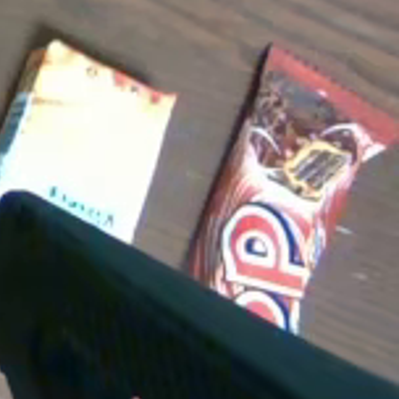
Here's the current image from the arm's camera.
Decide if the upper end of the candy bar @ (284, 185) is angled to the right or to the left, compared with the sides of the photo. Right.
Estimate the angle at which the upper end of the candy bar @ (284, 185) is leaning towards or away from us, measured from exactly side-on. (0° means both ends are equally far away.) 28° away.
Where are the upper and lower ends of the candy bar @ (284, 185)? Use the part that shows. (330, 61) and (238, 308)
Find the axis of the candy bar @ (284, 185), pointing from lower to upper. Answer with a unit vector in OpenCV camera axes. [0.34, -0.84, 0.42]
